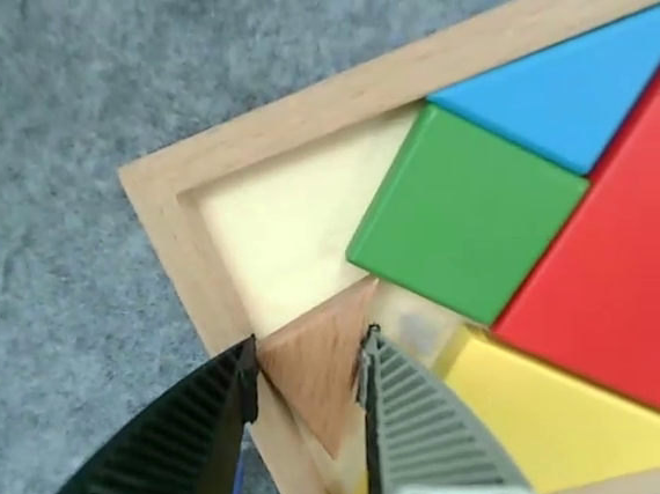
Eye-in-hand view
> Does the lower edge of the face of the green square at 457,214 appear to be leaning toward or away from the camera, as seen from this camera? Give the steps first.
Normal (right, down, forward): x=0.03, y=0.33, z=-0.94
Result: away
